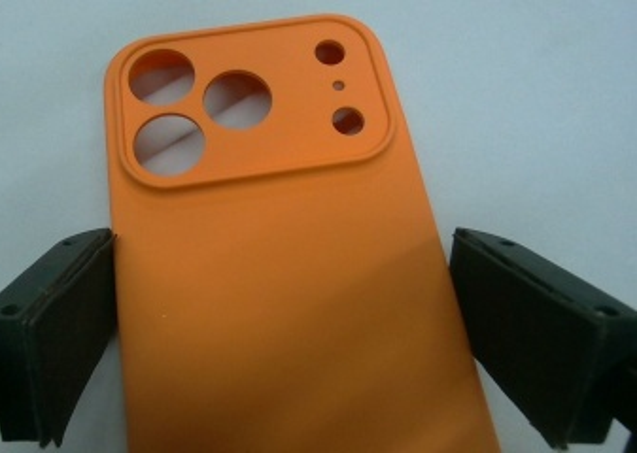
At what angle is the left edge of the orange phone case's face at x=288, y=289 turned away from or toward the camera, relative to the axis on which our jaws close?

2° away

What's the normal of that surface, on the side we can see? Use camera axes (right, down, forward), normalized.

(0.16, -0.13, -0.98)

